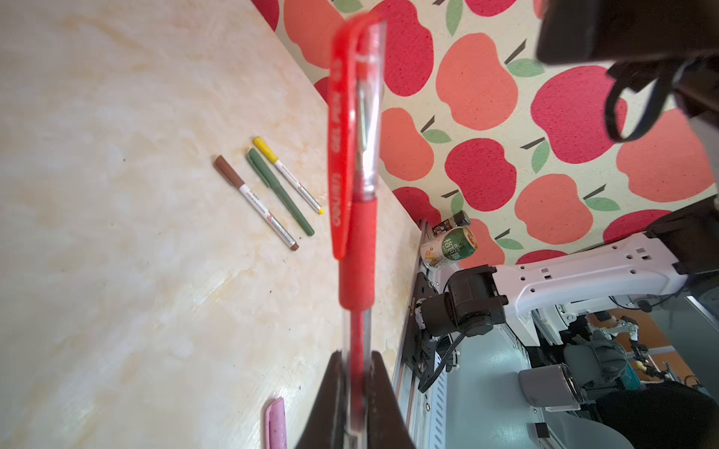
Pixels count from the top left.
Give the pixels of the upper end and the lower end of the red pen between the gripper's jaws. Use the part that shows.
(351,13) and (357,446)
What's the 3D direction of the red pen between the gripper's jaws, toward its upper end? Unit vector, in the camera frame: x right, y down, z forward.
(-0.01, -0.94, -0.33)
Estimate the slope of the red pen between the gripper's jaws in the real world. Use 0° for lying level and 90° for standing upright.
37°
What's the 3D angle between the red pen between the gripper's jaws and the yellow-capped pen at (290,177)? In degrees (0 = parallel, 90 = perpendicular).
40°
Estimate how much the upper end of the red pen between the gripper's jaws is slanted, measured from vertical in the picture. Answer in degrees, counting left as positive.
1
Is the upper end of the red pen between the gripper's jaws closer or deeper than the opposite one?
Closer
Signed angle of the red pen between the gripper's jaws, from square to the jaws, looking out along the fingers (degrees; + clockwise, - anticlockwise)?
-1
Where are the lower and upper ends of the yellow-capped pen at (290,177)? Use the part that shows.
(322,213) and (254,138)
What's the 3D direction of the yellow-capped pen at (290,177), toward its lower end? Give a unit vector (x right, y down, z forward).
(0.65, 0.70, 0.30)
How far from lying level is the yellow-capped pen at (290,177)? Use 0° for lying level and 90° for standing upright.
1°
